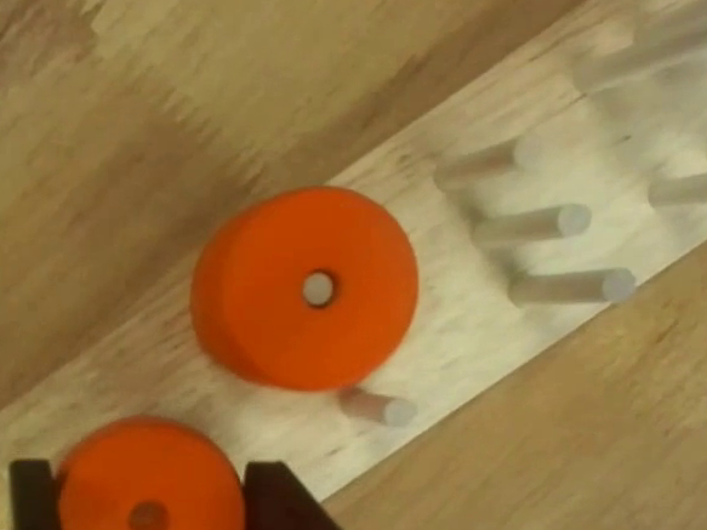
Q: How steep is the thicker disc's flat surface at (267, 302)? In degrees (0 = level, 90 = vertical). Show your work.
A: Normal (right, down, forward): x=0.33, y=-0.07, z=-0.94
Up: x=0.38, y=-0.06, z=-0.92
Result: 3°
